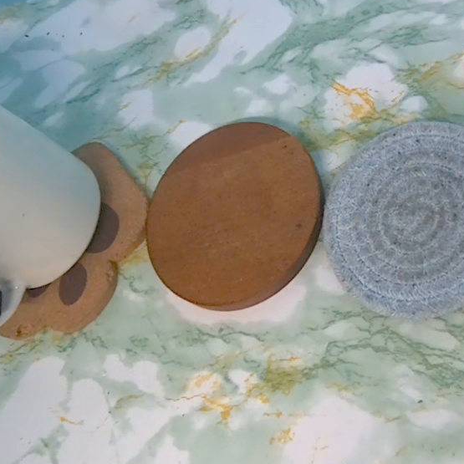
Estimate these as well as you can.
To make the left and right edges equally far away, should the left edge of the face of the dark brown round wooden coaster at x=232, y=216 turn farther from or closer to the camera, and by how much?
Turn it closer to the camera by 27 degrees
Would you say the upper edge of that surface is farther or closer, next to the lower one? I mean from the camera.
Farther
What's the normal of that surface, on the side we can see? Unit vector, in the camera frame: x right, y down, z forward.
x=-0.42, y=-0.38, z=-0.82
